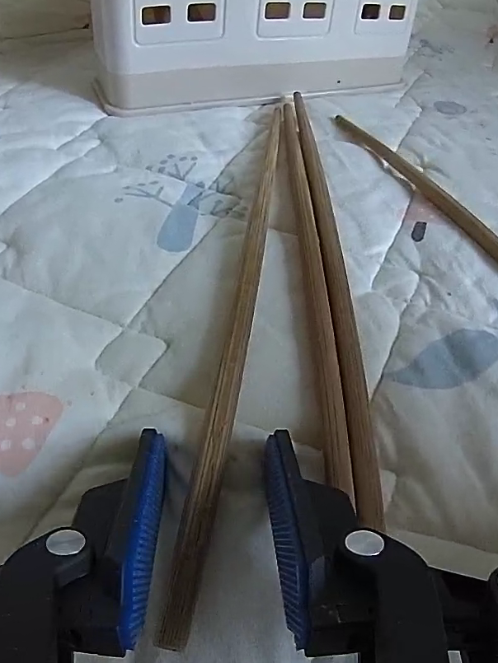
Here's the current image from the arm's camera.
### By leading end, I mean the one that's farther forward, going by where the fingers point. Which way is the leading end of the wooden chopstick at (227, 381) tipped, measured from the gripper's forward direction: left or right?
right

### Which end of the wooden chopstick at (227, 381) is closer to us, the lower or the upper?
lower

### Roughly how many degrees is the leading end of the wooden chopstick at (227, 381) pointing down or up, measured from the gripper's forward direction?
up by 34°

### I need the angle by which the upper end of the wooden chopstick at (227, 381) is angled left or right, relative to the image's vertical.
right by 12°

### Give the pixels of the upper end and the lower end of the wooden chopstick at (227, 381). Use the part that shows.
(281, 110) and (169, 649)

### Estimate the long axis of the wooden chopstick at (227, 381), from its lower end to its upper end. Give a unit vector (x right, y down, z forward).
x=0.14, y=-0.76, z=0.64

